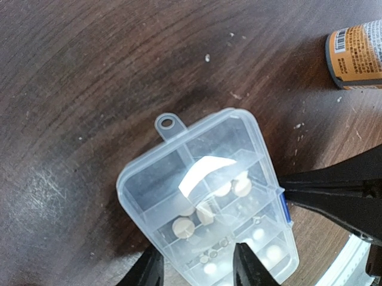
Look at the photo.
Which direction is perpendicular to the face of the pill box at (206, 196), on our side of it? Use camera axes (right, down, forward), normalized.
(0.29, 0.06, -0.96)
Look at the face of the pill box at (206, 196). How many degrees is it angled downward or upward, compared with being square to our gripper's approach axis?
19 deg up
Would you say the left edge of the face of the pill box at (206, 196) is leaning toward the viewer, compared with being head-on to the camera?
Yes
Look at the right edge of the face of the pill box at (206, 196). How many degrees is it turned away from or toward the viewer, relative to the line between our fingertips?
19 deg away
